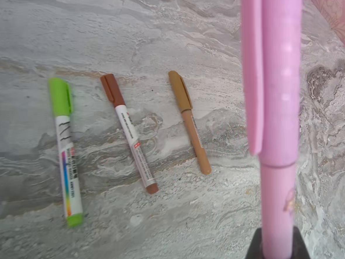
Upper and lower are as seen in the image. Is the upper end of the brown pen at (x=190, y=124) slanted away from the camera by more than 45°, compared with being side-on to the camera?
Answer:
no
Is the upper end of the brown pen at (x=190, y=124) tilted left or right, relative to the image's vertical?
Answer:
left
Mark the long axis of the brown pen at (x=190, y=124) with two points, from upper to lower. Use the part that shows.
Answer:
(x=173, y=70) and (x=206, y=174)
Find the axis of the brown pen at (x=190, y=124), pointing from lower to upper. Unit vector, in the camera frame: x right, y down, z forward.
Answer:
(-0.25, -0.89, 0.38)
